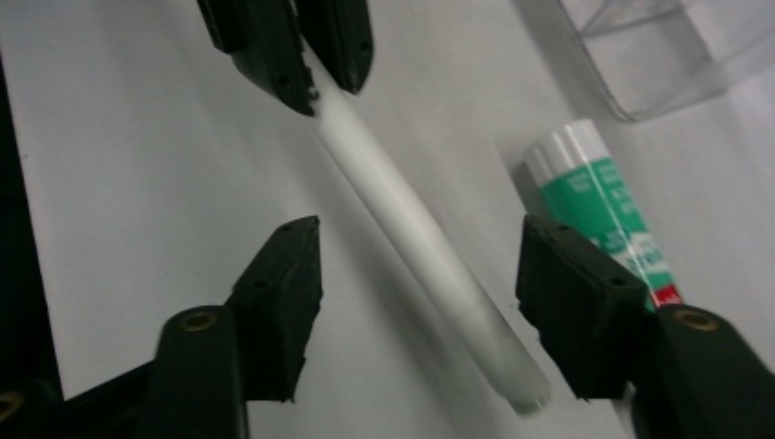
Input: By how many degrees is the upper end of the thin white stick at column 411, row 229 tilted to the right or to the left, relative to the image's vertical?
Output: Left by 35°
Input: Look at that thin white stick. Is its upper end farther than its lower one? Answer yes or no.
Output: Yes
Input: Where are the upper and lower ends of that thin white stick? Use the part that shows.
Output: column 292, row 57 and column 536, row 410
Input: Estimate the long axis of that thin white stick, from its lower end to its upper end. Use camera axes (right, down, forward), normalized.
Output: (-0.55, -0.80, 0.23)
